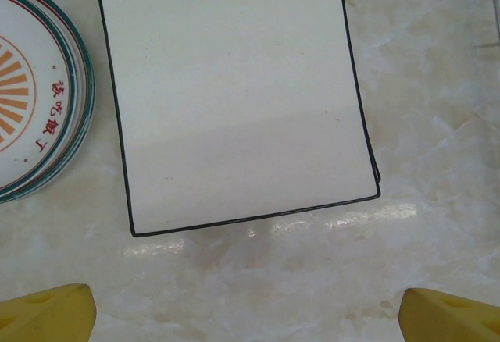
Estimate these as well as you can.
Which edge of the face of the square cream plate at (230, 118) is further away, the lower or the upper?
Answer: the upper edge
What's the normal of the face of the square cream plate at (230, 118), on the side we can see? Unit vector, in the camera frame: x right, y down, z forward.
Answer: (0.06, -0.11, -0.99)
